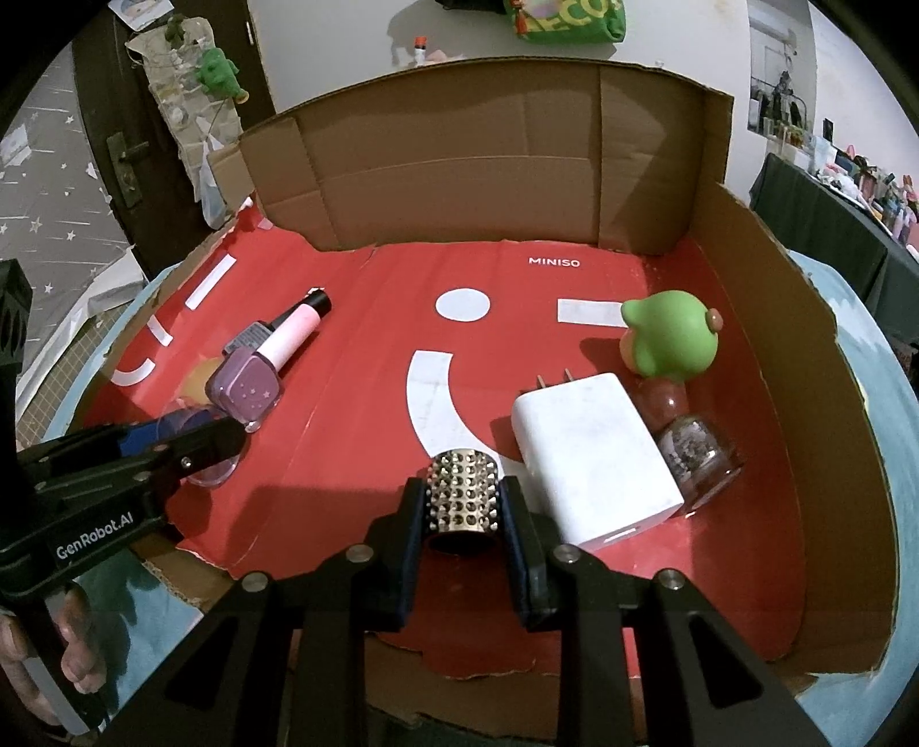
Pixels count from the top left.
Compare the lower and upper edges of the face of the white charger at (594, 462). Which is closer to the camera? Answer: lower
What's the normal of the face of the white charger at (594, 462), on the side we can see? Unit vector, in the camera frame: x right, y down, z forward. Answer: (-0.14, -0.66, -0.74)
